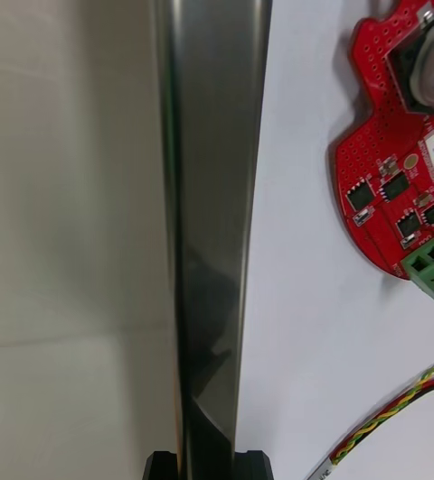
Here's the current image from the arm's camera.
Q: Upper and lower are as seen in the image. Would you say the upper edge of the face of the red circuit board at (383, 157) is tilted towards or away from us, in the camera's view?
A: towards us
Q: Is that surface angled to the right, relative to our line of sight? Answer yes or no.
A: yes
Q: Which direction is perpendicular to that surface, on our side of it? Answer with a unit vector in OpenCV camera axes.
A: x=0.24, y=0.40, z=-0.89
